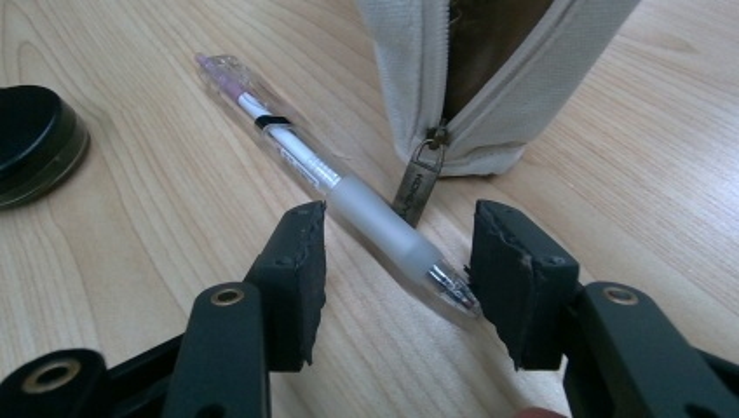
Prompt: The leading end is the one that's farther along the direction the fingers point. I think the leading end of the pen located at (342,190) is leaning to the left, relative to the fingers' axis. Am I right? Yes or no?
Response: yes

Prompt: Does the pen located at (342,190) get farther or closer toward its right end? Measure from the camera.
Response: closer

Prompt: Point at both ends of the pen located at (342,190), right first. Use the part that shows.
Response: (475,317) and (199,53)

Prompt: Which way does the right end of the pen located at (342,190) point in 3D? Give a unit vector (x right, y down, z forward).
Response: x=0.65, y=0.61, z=-0.44

